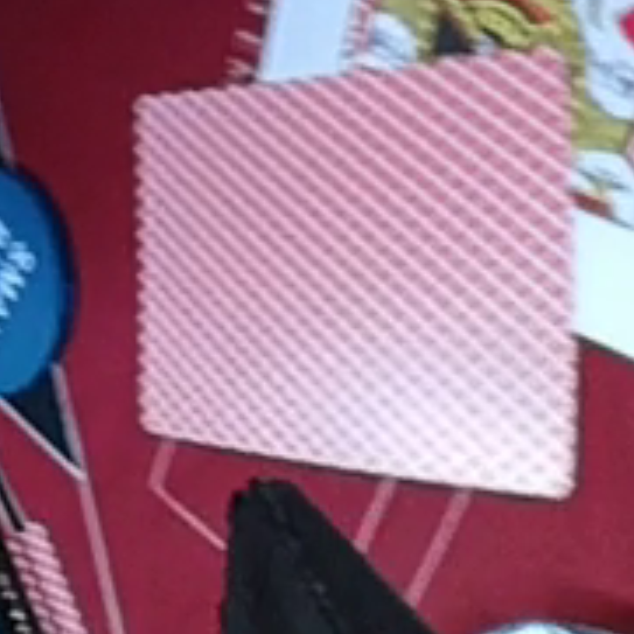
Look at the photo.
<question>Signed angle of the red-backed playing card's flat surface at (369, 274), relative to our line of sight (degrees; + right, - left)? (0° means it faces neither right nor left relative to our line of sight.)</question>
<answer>-36</answer>
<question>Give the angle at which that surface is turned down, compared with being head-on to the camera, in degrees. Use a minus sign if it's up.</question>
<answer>7</answer>
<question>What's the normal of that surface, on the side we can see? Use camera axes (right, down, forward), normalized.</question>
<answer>[-0.63, 0.11, -0.77]</answer>
